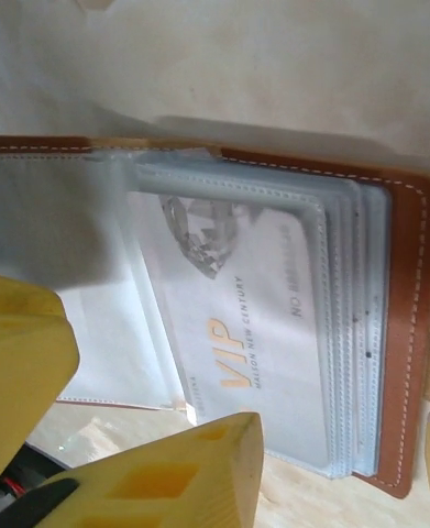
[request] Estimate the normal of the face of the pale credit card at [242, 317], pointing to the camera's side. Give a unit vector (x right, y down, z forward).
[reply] (-0.60, 0.45, -0.66)
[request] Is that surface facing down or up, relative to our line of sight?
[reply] down
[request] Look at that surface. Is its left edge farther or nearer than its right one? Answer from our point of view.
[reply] farther
